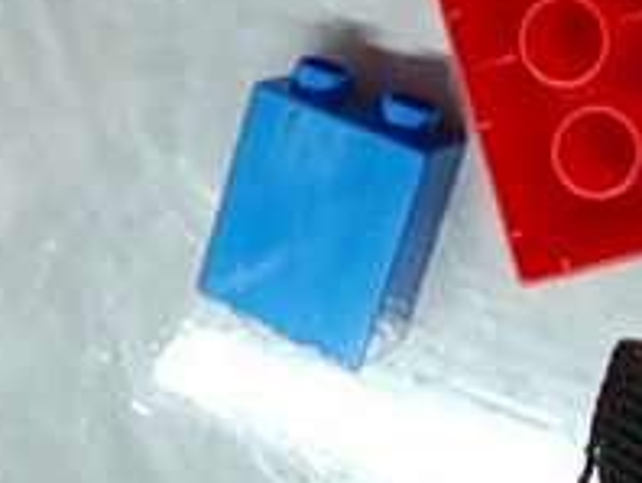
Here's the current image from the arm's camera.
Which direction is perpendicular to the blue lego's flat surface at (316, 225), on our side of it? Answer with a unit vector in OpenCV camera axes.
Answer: x=-0.47, y=0.21, z=-0.86
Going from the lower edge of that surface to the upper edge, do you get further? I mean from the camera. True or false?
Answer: False
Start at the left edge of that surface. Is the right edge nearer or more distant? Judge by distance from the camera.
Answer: Nearer
